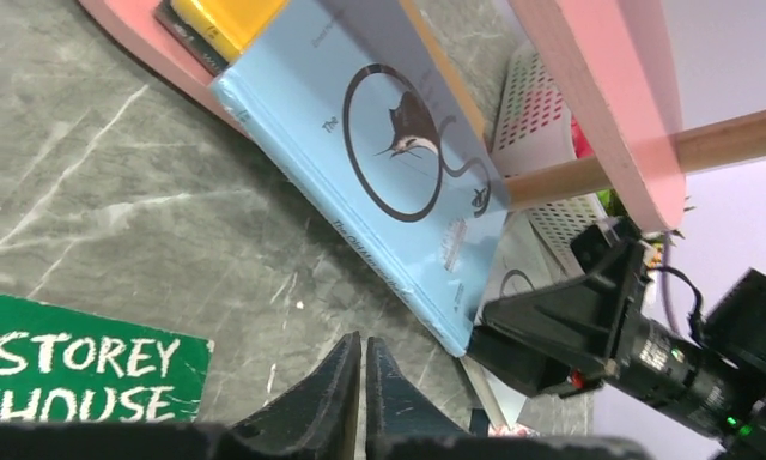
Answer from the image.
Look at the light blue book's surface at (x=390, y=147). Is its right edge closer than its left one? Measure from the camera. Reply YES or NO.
NO

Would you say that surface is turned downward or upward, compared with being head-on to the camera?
Up

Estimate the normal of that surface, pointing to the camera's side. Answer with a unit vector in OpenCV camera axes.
(0.75, -0.16, -0.64)

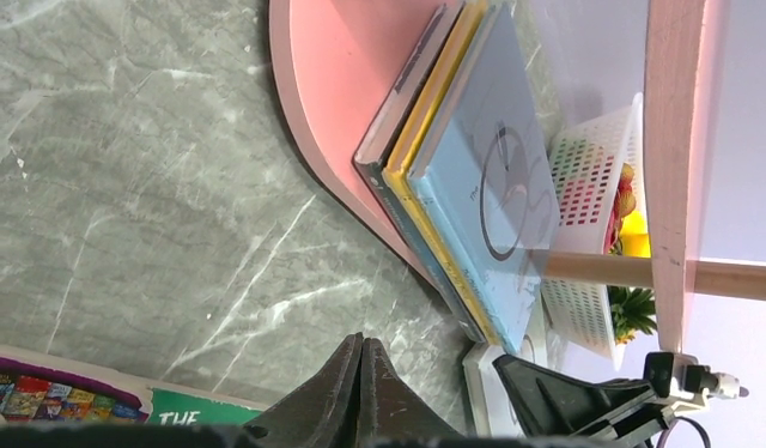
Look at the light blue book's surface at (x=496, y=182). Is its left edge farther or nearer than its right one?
Nearer

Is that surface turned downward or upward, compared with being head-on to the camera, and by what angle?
Down by 2°

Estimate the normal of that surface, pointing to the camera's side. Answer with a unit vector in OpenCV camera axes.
(0.80, 0.04, -0.59)

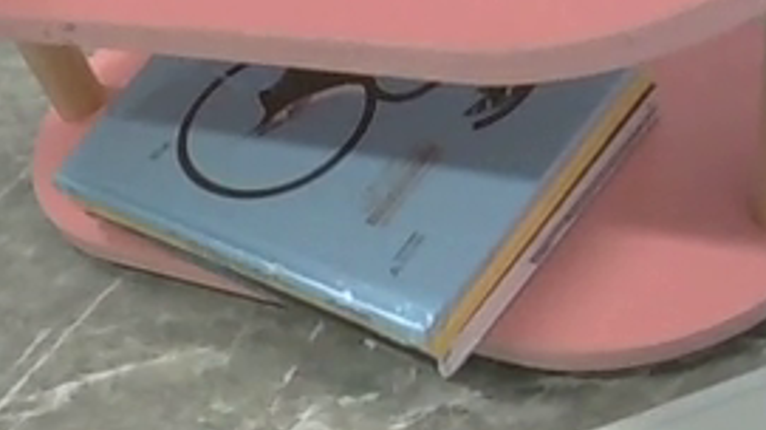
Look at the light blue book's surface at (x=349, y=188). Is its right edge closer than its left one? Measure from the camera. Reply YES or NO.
YES

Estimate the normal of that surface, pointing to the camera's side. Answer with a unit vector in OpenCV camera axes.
(-0.21, -0.61, -0.76)

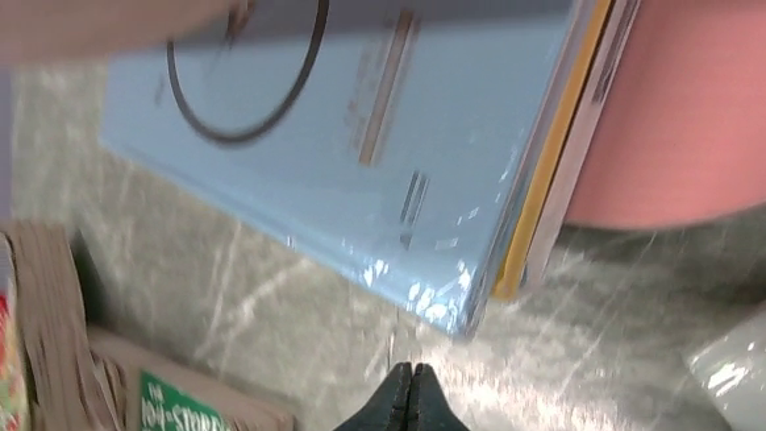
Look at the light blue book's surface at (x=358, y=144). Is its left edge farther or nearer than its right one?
Farther

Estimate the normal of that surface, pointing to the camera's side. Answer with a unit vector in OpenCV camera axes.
(-0.63, -0.08, -0.77)

